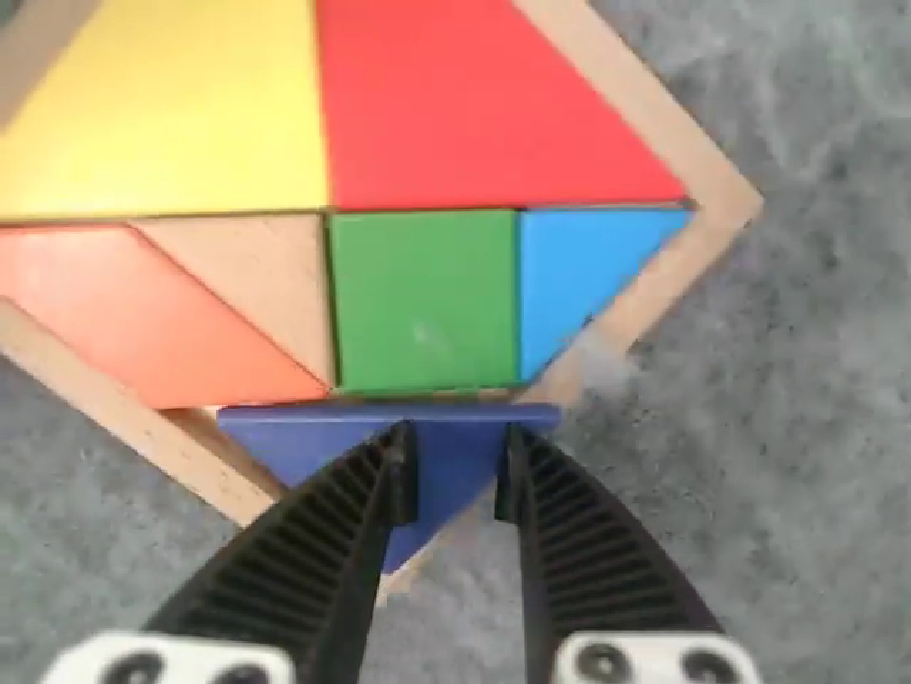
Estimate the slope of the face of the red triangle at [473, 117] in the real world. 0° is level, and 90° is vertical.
1 deg
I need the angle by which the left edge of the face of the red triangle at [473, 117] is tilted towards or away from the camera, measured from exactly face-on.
Towards by 7 deg
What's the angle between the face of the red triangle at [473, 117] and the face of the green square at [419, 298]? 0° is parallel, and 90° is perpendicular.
2 deg
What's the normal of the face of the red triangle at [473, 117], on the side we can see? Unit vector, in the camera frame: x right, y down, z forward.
(0.10, 0.22, -0.97)
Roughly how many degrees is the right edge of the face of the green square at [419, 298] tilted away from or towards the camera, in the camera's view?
Away by 2 deg
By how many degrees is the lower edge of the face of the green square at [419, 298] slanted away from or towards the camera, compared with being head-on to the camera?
Away by 11 deg
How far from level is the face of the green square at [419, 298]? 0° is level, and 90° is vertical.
1 deg
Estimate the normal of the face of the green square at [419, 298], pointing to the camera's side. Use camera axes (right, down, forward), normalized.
(0.09, 0.25, -0.96)
